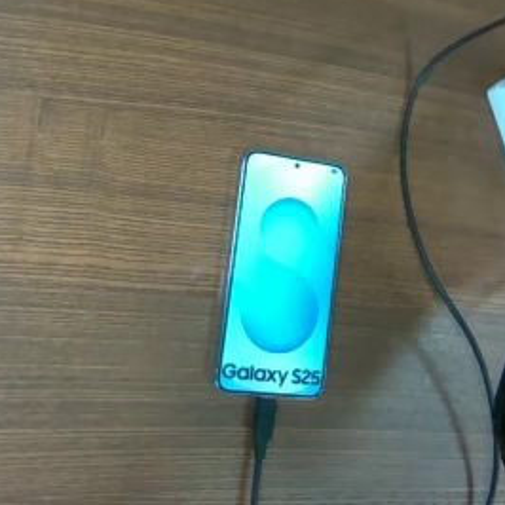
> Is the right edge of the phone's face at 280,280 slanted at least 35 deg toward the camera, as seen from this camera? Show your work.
Normal (right, down, forward): [0.33, 0.03, -0.94]
Result: nope
